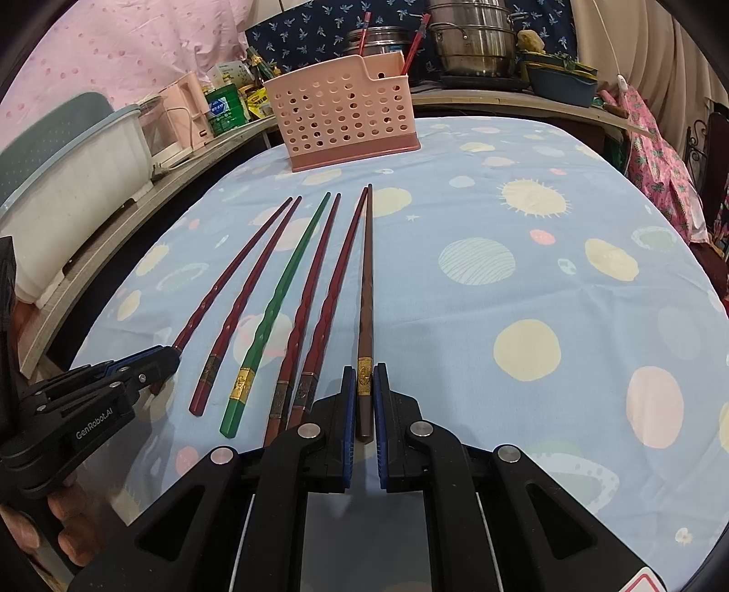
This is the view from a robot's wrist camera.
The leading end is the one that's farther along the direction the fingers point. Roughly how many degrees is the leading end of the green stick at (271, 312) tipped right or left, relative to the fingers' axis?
right by 9 degrees
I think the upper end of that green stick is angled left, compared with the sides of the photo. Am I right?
no
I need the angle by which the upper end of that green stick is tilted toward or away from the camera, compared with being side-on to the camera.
away from the camera by 43 degrees
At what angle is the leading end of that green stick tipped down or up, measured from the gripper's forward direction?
up by 34 degrees
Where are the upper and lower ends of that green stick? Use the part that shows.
(329, 192) and (226, 437)
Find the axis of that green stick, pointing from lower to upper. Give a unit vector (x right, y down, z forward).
[0.13, -0.73, 0.67]
